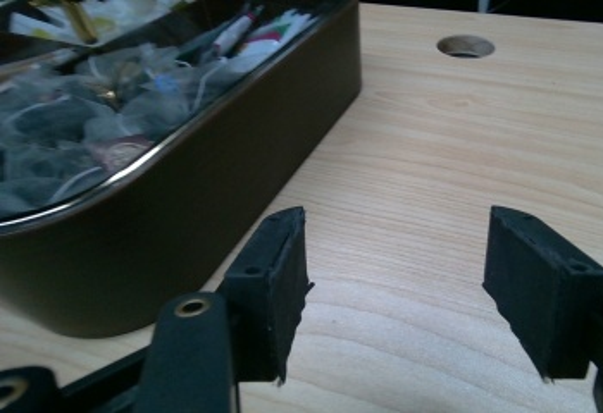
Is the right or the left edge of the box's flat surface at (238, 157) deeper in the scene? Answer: the right edge
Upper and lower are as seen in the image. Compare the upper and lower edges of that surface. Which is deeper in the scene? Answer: the lower edge
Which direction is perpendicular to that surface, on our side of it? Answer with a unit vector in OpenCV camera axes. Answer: (0.86, 0.25, -0.44)
